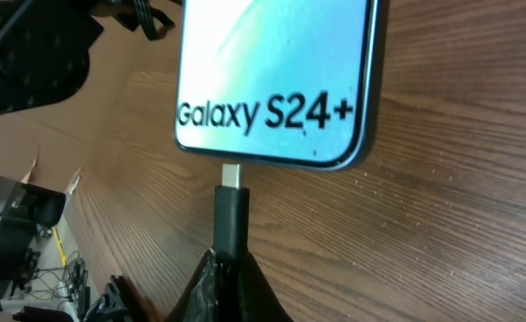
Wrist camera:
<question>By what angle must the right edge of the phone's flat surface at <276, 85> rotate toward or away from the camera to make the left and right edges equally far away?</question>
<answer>turn it away from the camera by 38°</answer>
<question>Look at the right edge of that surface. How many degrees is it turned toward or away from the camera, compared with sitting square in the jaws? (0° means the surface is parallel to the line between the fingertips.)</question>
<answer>toward the camera by 44°</answer>
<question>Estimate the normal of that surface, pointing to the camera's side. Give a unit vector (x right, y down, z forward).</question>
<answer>[-0.63, -0.05, -0.77]</answer>
